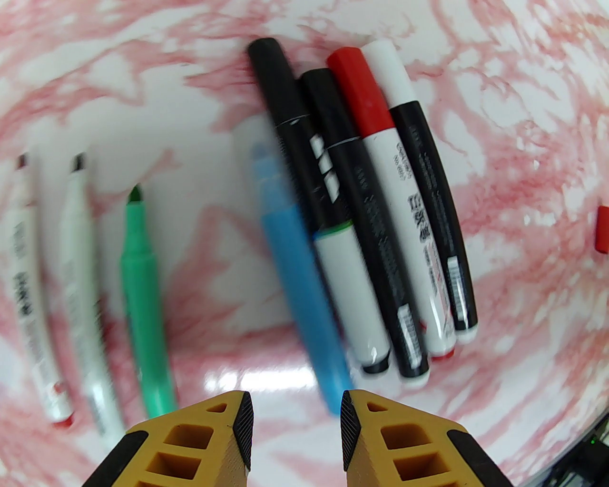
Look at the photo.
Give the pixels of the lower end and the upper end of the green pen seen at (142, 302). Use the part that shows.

(164, 416) and (135, 185)

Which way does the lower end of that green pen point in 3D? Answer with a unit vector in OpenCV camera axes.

(0.04, 1.00, 0.05)

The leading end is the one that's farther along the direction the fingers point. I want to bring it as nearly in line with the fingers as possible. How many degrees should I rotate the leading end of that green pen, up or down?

Turn it down by 66 deg.

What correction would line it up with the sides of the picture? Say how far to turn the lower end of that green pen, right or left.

Turn it left by 7 deg.

